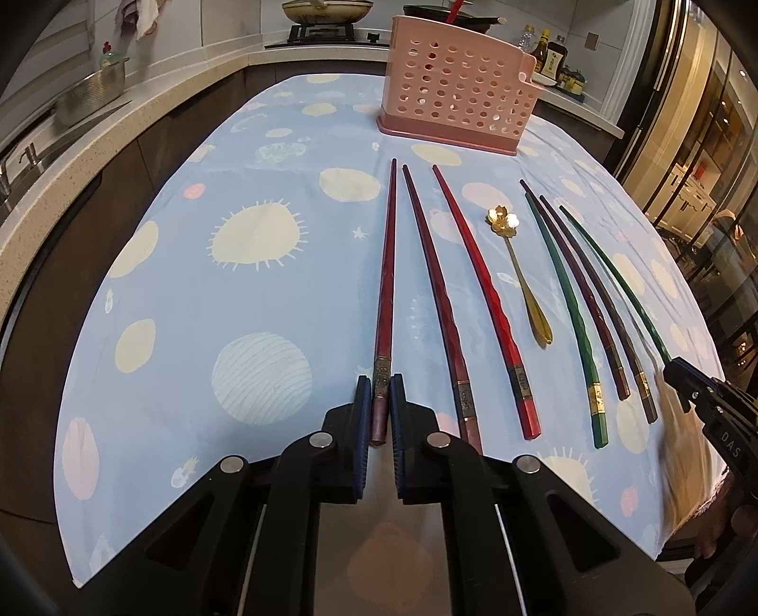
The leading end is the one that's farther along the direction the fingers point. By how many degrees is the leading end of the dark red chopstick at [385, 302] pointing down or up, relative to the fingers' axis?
up by 39 degrees
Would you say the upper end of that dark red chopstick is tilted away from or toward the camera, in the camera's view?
away
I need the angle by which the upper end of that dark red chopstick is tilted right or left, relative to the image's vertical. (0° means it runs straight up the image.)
right by 3 degrees
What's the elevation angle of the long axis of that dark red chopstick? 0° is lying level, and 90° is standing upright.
1 degree
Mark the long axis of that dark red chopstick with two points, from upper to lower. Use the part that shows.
[393, 158] and [376, 446]
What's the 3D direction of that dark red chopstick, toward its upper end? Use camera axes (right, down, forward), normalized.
x=0.06, y=-0.82, z=0.58
